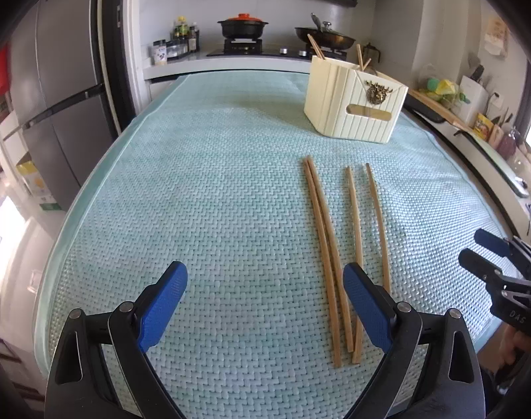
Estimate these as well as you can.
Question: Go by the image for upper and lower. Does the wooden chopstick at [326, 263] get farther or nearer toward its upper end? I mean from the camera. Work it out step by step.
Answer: Ends: upper [305, 159]; lower [337, 366]
Axis, lower to upper (right, down, forward): [0.01, -0.75, 0.66]
Result: Farther

